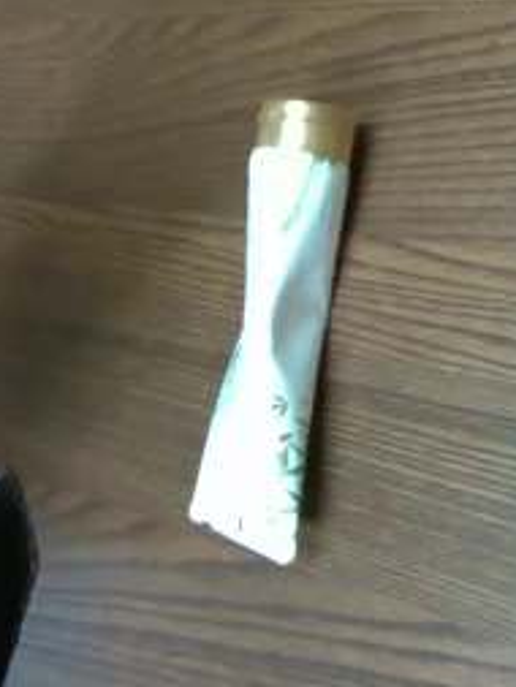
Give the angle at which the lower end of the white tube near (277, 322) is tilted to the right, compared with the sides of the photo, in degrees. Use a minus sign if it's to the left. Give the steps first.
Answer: Ends: lower (242, 560); upper (311, 102)
Result: -9
